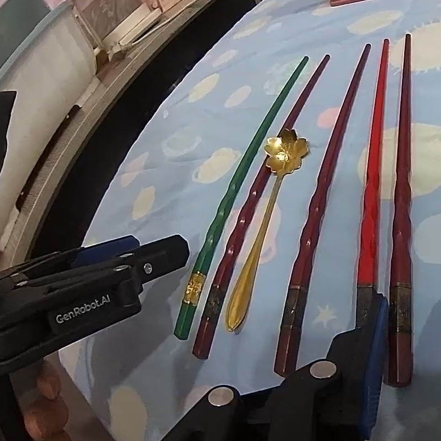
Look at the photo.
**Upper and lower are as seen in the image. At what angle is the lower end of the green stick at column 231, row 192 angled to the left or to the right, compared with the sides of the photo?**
24° left.

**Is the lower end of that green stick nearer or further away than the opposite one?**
Nearer.

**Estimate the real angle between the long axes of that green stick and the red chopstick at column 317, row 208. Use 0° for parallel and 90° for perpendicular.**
4°.

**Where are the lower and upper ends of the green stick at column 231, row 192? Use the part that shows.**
column 179, row 339 and column 307, row 56

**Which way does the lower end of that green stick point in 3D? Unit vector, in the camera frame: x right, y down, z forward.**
[-0.38, 0.86, -0.34]

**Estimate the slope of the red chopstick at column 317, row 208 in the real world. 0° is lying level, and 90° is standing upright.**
1°.

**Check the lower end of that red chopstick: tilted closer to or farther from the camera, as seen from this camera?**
Closer.

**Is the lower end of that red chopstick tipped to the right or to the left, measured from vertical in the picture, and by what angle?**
14° left.

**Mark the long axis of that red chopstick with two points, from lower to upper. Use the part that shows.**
column 283, row 376 and column 368, row 44

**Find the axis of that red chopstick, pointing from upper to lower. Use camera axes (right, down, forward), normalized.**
[-0.34, 0.85, -0.40]

